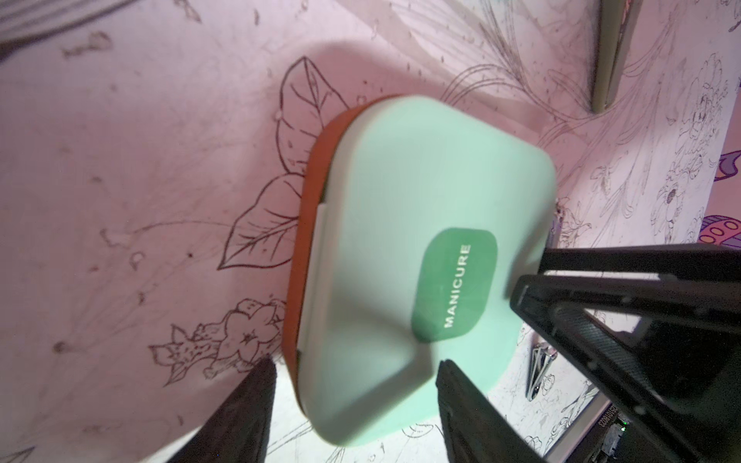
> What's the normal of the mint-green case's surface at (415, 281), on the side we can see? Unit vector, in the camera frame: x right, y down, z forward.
(0.49, 0.24, -0.84)
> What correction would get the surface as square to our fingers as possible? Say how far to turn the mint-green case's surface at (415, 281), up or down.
turn it 12 deg down
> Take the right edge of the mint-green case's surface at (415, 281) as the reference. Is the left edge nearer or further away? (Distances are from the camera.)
nearer
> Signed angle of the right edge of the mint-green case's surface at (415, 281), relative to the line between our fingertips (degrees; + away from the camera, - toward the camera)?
27
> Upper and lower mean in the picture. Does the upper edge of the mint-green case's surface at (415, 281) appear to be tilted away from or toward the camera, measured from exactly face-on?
toward
